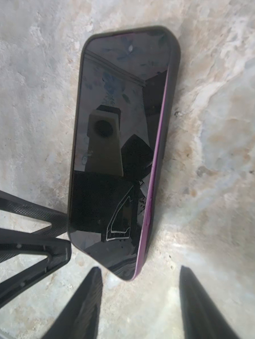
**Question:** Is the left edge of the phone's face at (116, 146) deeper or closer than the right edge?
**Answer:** deeper

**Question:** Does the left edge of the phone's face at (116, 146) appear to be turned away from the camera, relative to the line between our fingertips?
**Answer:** yes

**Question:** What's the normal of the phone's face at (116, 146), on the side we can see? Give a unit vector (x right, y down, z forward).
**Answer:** (-0.51, 0.11, -0.85)

